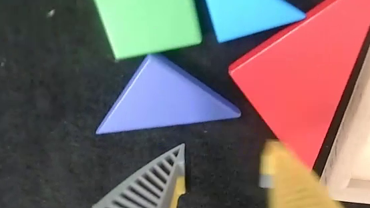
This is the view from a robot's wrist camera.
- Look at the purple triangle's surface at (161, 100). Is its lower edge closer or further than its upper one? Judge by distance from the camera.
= Further
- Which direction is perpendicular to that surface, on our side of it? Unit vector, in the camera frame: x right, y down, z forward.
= [-0.04, 0.44, -0.90]
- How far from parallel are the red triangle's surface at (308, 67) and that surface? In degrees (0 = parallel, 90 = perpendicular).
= 2°
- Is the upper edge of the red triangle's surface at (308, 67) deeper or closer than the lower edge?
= Closer
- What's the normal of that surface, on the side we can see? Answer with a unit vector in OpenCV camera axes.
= [-0.06, 0.44, -0.90]
